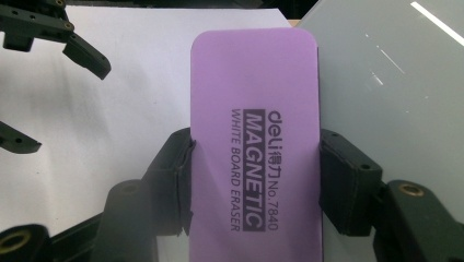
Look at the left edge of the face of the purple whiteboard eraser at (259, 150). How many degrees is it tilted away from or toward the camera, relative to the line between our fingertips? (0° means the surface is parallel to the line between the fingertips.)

away from the camera by 6 deg

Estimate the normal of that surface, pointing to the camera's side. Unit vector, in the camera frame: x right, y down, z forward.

(-0.10, -0.05, -0.99)

